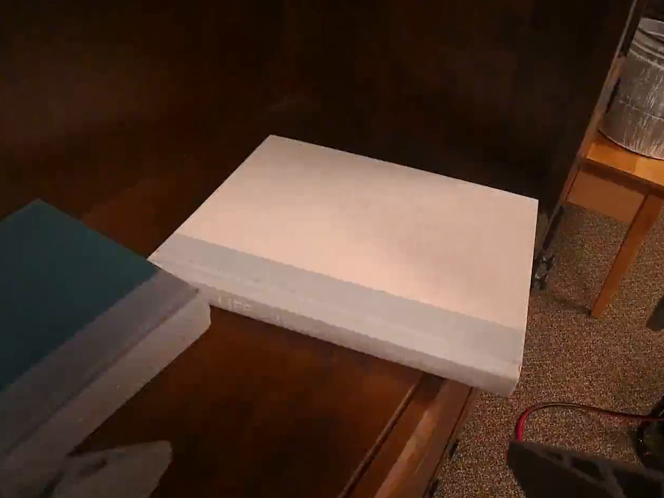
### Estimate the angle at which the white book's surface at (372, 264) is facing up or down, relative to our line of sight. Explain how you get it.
Normal (right, down, forward): [0.06, -0.77, -0.64]
Result: Up by 49 deg.

